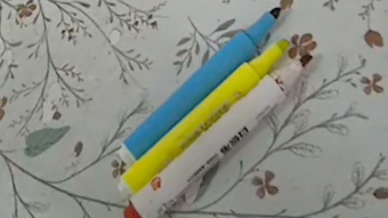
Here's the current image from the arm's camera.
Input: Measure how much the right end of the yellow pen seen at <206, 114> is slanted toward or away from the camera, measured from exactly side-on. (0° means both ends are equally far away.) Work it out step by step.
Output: Ends: right <287, 41>; left <125, 187>
Axis, left to right (right, down, forward): [0.76, -0.64, 0.09]
Result: 6 degrees away.
